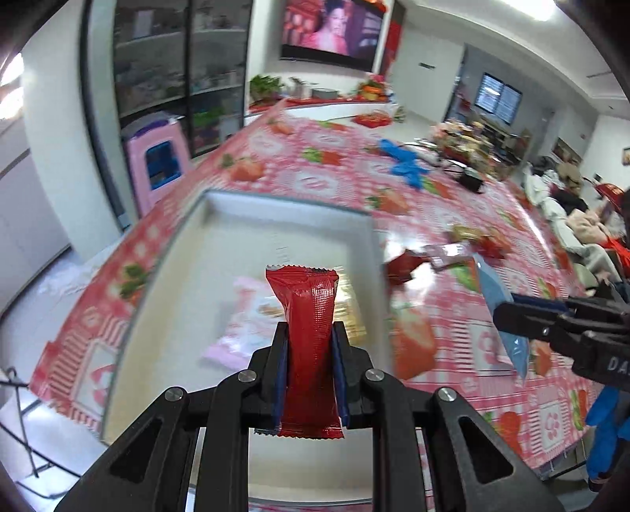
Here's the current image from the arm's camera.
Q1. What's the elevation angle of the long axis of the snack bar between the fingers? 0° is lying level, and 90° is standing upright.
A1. 16 degrees.

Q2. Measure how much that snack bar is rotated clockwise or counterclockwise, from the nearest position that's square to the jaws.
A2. 0 degrees.

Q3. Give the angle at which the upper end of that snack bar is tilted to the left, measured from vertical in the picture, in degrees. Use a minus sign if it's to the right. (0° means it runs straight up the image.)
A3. 0

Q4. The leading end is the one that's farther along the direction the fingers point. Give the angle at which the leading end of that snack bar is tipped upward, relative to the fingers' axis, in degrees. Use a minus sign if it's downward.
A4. 51

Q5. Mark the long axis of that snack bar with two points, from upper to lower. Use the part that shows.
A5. (x=309, y=264) and (x=308, y=440)

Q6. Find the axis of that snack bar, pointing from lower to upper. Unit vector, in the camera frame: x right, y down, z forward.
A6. x=-0.01, y=-0.90, z=0.44

